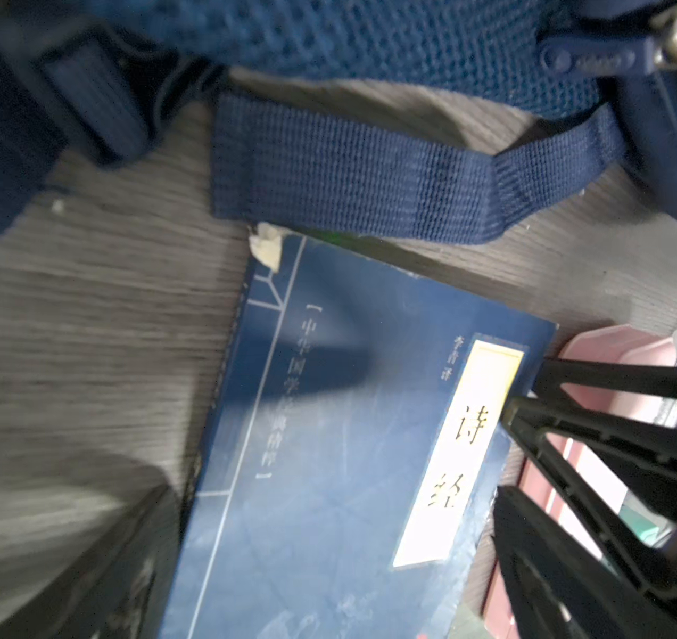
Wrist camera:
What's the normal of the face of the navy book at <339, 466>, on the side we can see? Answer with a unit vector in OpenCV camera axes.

x=0.48, y=0.27, z=-0.84

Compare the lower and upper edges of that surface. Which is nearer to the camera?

the upper edge

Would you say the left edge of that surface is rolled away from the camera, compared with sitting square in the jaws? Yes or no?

no

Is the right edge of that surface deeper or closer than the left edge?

deeper

